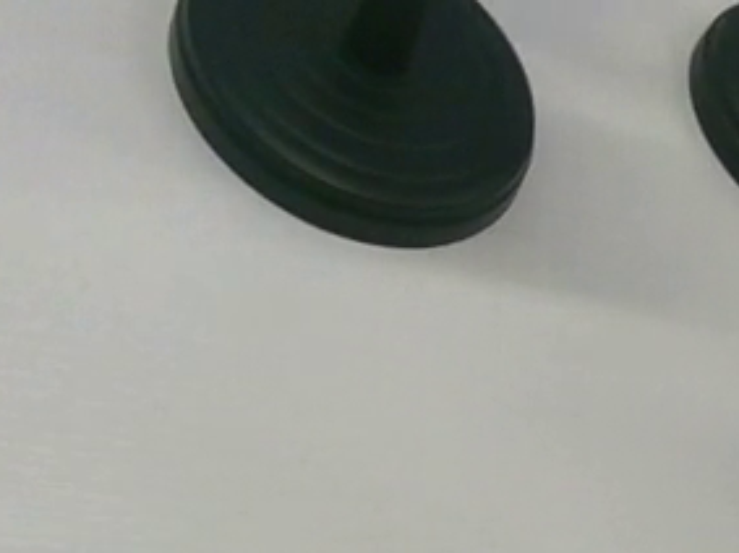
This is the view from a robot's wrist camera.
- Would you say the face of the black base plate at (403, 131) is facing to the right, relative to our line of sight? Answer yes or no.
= Yes
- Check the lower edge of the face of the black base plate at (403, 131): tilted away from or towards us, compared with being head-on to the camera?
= Towards
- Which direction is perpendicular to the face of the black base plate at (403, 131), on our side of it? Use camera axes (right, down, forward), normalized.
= x=0.32, y=-0.51, z=-0.80
